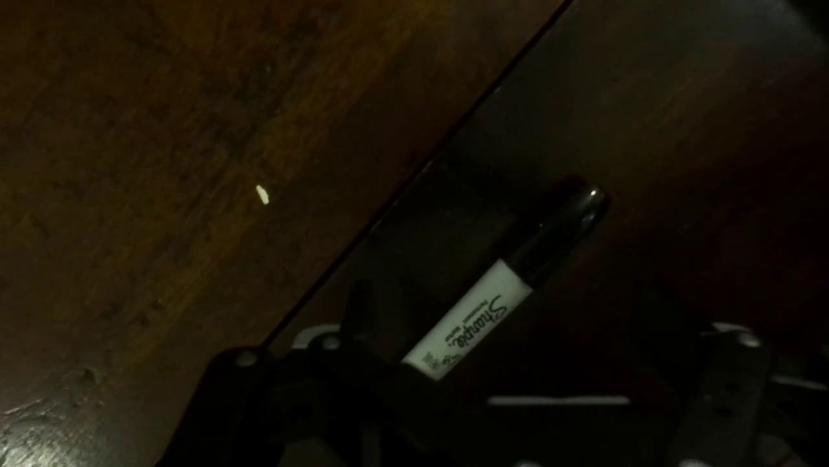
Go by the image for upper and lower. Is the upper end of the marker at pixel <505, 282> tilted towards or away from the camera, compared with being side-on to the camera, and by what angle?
7 deg towards the camera
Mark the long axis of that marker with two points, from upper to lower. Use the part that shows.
<594, 184> and <419, 378>
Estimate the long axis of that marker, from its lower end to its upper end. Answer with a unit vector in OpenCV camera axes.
x=0.63, y=-0.76, z=-0.17
